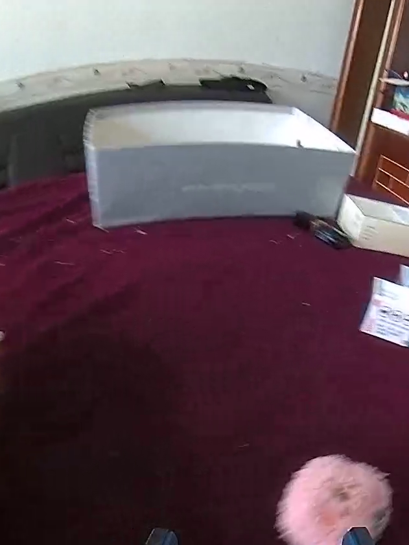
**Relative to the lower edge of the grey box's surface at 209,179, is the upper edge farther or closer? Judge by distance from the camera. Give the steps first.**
Normal (right, down, forward): x=0.22, y=0.63, z=-0.75
Result: Closer.

